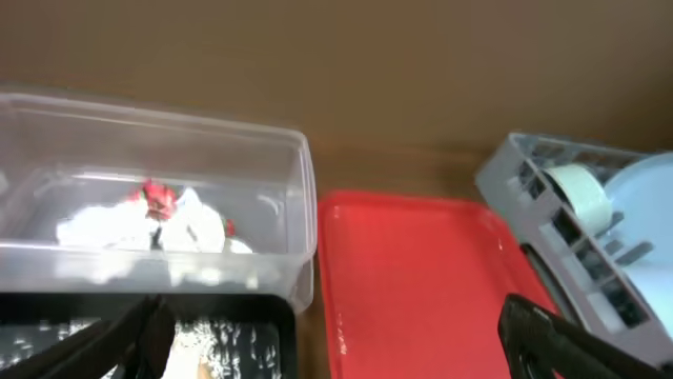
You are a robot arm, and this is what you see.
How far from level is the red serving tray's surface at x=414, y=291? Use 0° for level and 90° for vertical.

1 deg

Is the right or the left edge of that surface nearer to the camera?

Left

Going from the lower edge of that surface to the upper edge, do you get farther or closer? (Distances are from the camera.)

Farther

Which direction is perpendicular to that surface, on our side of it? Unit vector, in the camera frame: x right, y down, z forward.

x=0.24, y=-0.69, z=-0.68

